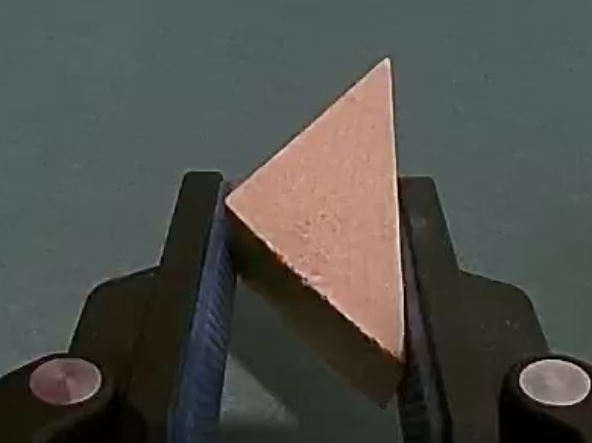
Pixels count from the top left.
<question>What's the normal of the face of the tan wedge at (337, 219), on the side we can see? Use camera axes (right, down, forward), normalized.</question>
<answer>x=-0.03, y=-0.43, z=-0.90</answer>
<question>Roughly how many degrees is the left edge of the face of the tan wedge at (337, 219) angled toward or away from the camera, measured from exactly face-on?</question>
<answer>0°</answer>
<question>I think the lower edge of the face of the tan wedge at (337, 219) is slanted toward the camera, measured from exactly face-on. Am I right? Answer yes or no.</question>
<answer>yes</answer>
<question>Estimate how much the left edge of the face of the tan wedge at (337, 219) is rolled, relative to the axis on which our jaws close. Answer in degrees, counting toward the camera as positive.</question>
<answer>-3</answer>
